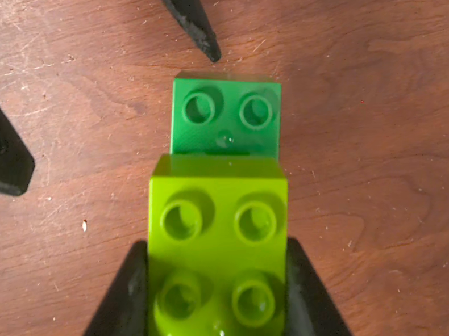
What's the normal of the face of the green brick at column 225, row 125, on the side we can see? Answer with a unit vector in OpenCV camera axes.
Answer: (0.22, 0.20, -0.96)
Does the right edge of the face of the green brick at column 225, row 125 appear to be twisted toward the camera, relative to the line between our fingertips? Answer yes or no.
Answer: no
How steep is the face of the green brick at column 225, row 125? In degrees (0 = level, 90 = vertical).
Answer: 11 degrees
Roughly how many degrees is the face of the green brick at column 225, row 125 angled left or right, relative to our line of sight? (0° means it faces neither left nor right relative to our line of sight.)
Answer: 13 degrees right
